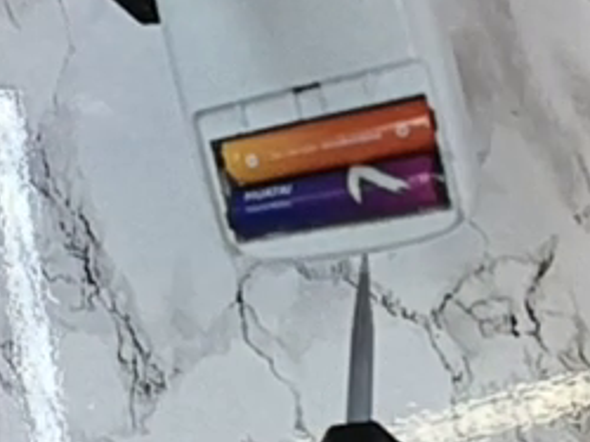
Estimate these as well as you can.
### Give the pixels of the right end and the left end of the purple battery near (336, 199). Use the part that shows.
(444, 181) and (228, 216)

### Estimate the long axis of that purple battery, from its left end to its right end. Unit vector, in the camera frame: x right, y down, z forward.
x=0.92, y=-0.14, z=-0.37

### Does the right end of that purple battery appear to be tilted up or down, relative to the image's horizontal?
Up

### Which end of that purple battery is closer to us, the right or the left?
The right end

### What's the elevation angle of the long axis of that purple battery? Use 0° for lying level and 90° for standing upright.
19°

